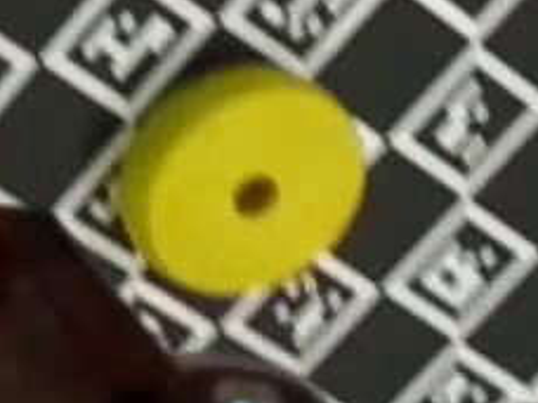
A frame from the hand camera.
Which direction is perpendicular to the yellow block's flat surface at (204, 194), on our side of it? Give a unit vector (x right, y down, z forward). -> [0.50, 0.43, -0.75]
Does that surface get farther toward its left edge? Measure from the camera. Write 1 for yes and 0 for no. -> 0
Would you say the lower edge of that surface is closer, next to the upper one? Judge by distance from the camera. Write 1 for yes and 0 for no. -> 0
